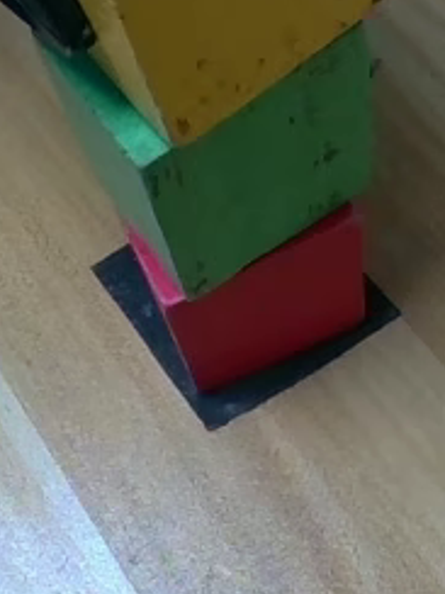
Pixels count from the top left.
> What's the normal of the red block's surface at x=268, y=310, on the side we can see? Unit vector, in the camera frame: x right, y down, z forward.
[0.38, 0.73, -0.57]
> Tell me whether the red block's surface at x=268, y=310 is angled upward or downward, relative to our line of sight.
Downward
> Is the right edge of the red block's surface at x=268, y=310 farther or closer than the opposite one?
Farther
